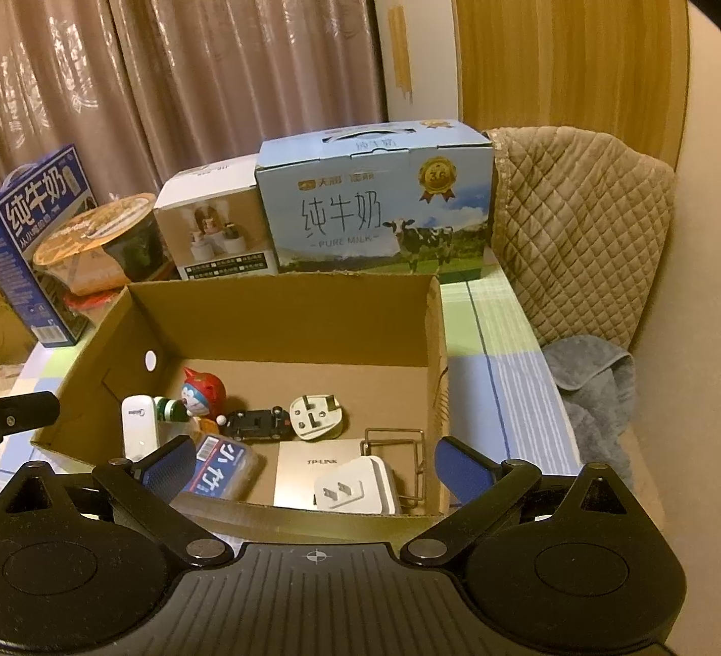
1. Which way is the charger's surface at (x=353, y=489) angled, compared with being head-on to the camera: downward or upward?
Upward.
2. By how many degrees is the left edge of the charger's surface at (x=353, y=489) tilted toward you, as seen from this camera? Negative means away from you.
-20
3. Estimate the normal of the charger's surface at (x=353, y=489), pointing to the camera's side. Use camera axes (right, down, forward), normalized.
[-0.32, -0.65, -0.68]
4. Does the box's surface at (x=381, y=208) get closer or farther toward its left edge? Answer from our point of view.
Closer.
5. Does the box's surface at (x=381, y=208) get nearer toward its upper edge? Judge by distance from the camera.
Yes.
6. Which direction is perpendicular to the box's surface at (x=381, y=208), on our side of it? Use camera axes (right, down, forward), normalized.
[0.14, 0.69, -0.71]
